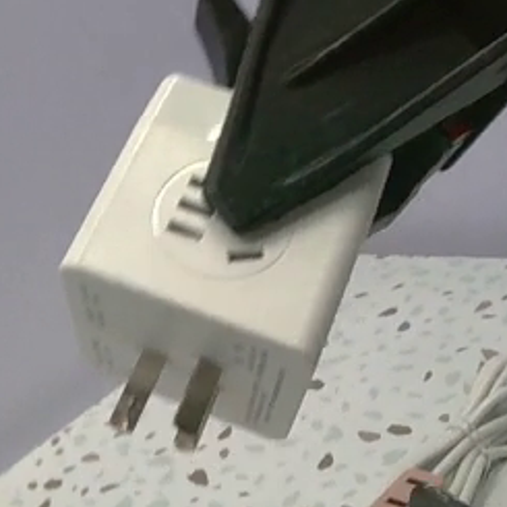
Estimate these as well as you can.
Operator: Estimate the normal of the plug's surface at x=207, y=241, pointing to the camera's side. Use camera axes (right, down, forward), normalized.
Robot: (0.07, -0.53, -0.85)
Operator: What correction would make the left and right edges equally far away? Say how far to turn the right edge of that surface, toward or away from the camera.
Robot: turn it toward the camera by 1°
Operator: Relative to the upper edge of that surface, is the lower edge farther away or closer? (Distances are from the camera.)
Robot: closer
